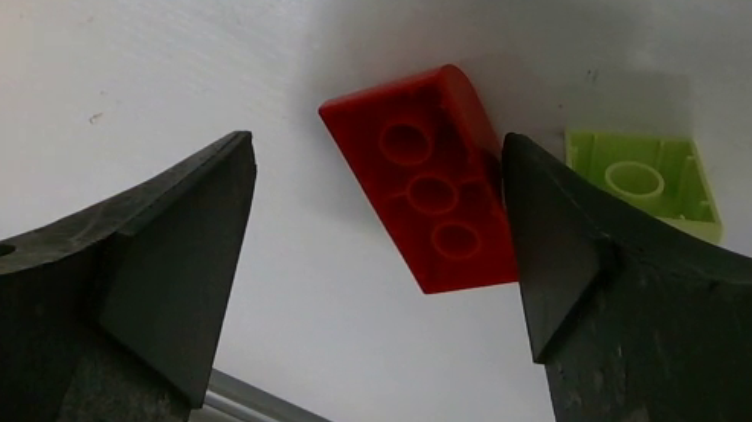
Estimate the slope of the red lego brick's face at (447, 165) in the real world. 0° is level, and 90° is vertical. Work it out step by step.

Normal (right, down, forward): [-0.20, 0.66, -0.72]
Up: [-0.24, 0.68, -0.70]
Result: 3°.

